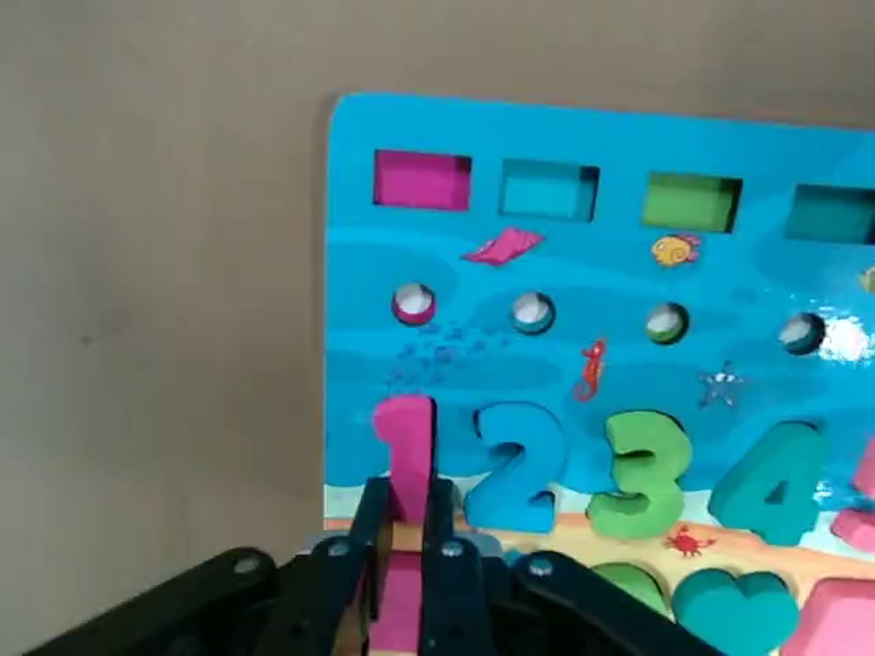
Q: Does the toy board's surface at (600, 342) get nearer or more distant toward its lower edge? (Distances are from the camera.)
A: More distant
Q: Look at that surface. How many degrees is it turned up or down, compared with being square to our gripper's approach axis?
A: 8 degrees down
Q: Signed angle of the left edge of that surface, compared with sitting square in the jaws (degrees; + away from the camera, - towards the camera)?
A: 1
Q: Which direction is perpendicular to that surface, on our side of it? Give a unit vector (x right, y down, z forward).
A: [-0.03, 0.25, -0.97]
